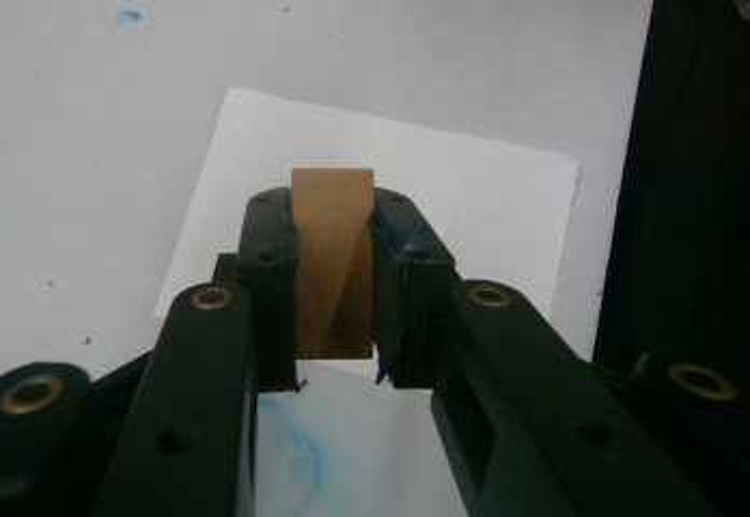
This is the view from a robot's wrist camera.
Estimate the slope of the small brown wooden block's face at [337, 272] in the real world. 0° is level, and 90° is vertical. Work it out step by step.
Normal (right, down, forward): (0.17, 0.19, -0.97)
Up: (0.04, -0.23, -0.97)
Result: 26°
